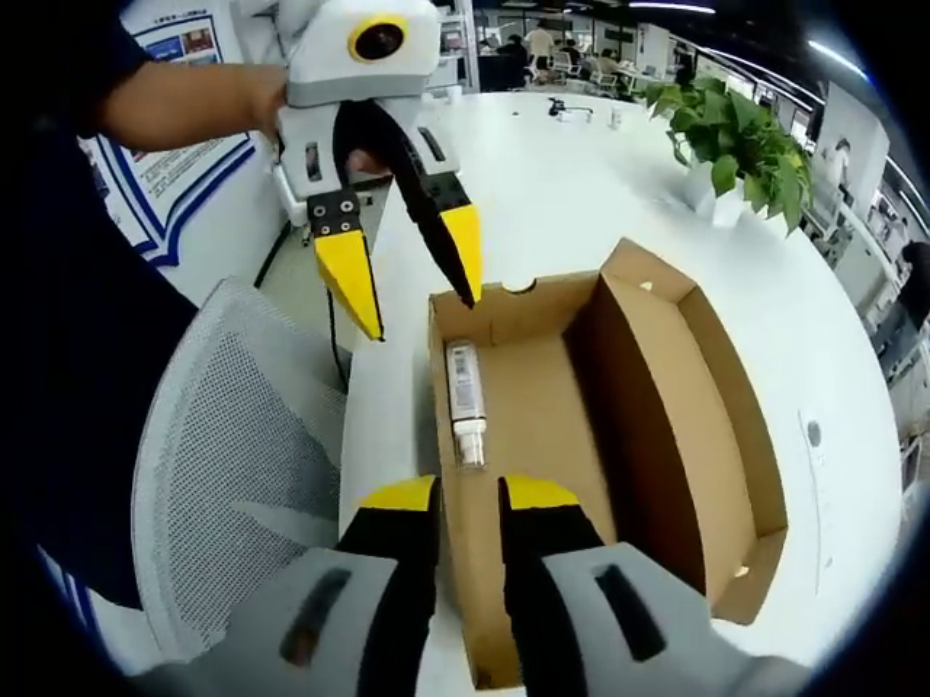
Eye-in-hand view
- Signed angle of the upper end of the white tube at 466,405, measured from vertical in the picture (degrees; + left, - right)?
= 6
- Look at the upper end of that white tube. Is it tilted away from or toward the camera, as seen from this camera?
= away from the camera
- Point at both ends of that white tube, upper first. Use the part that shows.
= 459,341 and 473,469
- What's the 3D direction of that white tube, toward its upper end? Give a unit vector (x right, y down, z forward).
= x=-0.10, y=-0.87, z=0.49
